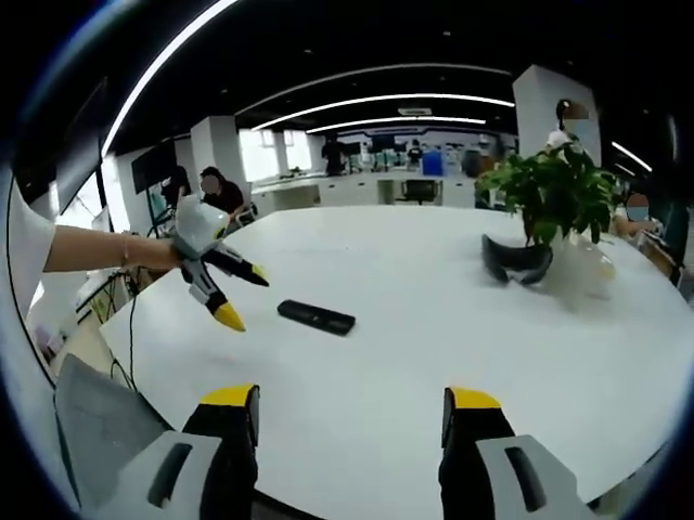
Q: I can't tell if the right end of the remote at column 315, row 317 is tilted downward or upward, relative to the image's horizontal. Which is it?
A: downward
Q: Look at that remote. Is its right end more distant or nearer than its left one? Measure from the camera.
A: nearer
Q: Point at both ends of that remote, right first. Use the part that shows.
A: column 354, row 328 and column 277, row 305
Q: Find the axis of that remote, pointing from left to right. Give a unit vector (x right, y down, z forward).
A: (0.87, 0.11, -0.48)
